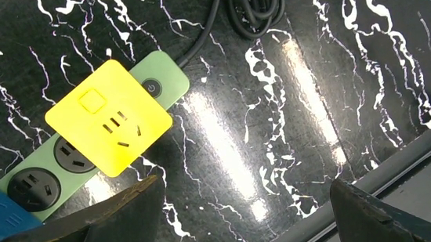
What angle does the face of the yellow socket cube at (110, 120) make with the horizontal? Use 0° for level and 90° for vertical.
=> 2 deg.
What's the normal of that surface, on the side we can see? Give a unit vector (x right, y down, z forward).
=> [0.22, 0.05, -0.97]
